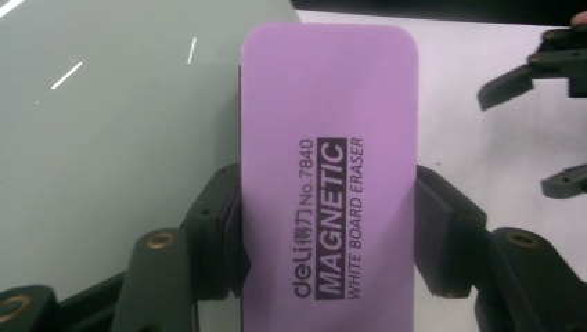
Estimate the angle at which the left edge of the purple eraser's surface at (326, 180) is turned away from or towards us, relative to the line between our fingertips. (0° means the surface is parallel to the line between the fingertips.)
1 deg towards
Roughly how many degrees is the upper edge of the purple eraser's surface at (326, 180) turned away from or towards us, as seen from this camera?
5 deg towards
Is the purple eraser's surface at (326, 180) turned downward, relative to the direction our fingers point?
No
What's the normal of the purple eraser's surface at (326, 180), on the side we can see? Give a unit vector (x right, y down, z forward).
(0.02, 0.03, -1.00)
